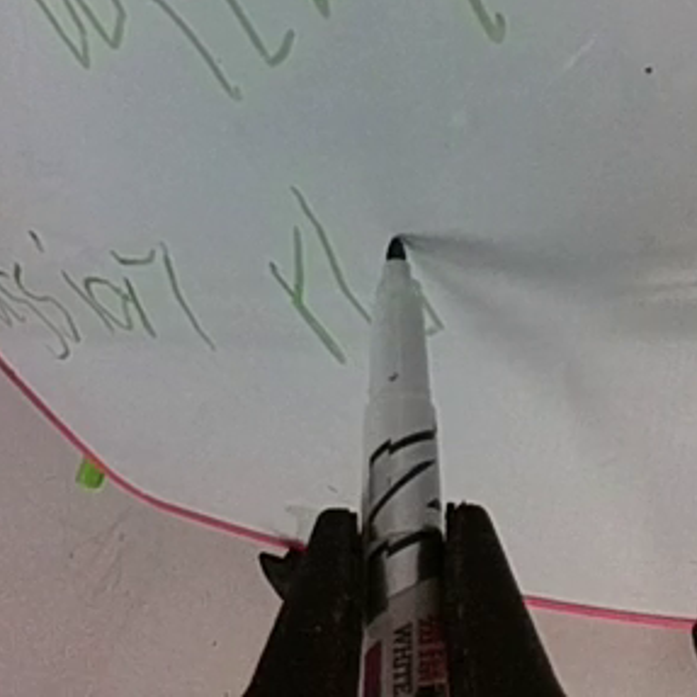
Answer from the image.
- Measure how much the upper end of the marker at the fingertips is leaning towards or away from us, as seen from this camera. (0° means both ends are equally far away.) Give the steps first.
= Ends: upper x=398, y=239; lower x=407, y=696
Axis, lower to upper (right, down, forward): x=0.04, y=-0.62, z=0.78
Result: Away by 48 degrees
